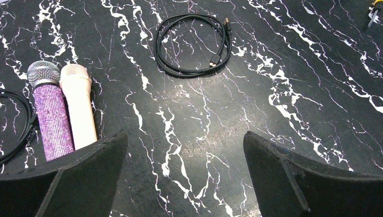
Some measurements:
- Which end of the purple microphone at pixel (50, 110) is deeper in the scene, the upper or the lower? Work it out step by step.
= Ends: upper (39, 60); lower (61, 157)
Axis, lower to upper (right, down, forward): (-0.40, -0.87, 0.27)
Result: The upper end
